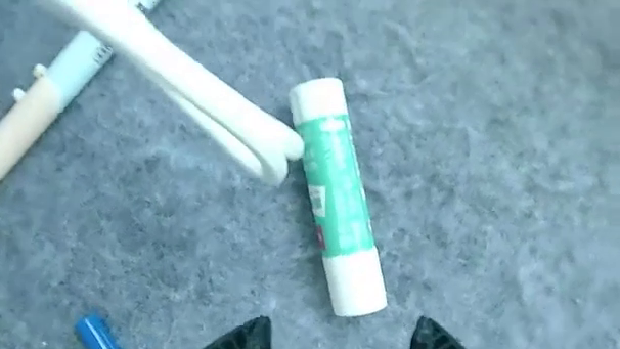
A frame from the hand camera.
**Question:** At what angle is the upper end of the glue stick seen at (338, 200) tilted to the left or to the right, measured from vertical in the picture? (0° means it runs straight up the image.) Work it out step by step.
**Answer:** Ends: upper (312, 80); lower (363, 314)
Result: to the left by 12 degrees

